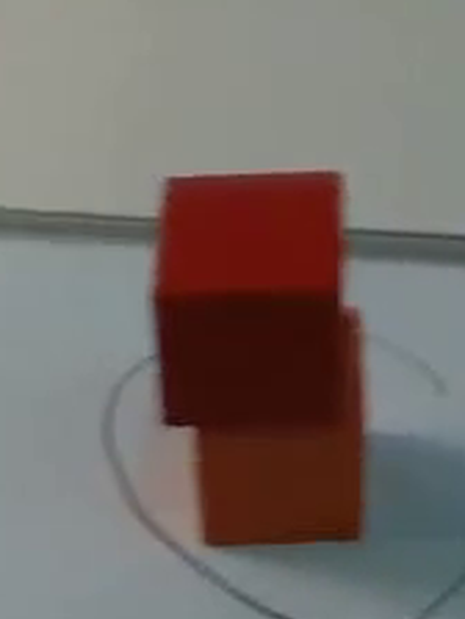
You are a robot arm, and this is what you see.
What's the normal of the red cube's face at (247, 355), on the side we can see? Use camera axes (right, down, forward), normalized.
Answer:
x=-0.04, y=0.63, z=-0.77
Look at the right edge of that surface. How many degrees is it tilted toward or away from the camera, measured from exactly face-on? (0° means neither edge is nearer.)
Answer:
toward by 2 degrees
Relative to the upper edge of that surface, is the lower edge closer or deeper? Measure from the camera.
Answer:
deeper
